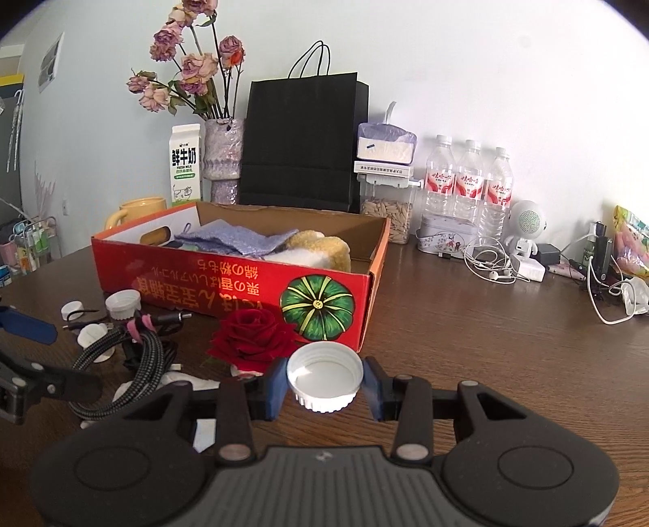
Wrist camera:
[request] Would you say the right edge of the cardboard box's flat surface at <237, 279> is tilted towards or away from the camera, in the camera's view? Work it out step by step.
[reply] Normal (right, down, forward): [-0.25, 0.36, -0.90]
Result: towards
